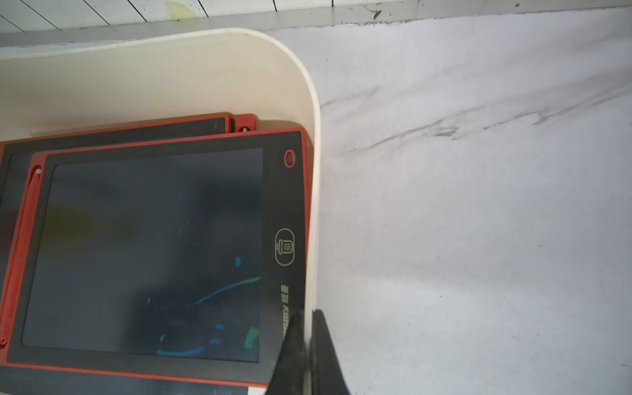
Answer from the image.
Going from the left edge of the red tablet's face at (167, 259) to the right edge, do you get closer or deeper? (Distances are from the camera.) Closer.
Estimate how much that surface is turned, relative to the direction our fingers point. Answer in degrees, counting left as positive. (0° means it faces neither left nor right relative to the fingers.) 9
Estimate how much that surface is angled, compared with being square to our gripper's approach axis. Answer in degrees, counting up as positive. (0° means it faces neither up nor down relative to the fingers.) 34
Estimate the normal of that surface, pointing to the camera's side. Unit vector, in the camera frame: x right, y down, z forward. x=-0.10, y=-0.13, z=-0.99
